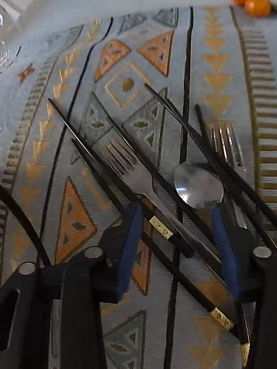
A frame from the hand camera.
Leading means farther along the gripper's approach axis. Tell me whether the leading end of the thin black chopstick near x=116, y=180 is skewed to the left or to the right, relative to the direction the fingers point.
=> to the left
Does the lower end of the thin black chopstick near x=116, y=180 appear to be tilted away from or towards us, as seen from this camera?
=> towards us
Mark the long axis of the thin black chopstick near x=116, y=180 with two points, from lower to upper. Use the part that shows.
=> x=192, y=256 and x=48, y=99
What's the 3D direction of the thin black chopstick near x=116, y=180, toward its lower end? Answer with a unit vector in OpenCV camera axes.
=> [0.64, 0.64, -0.43]
